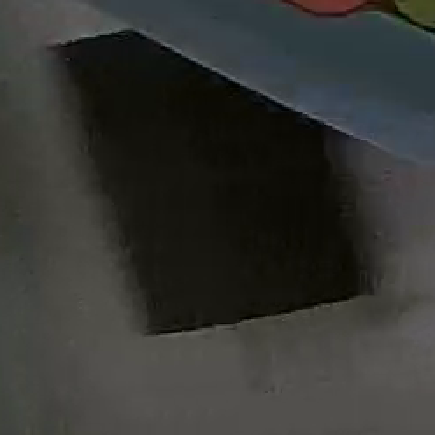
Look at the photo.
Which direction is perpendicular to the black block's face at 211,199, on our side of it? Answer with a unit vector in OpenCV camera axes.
(-0.18, 0.17, -0.97)
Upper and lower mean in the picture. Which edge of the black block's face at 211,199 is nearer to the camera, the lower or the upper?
The upper edge.
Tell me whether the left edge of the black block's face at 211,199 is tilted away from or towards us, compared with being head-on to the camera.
Away from us.
